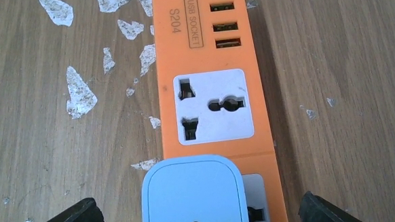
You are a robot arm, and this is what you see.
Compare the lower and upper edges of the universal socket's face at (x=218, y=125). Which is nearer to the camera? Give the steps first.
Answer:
Normal (right, down, forward): x=-0.05, y=-0.35, z=-0.94
Result: lower
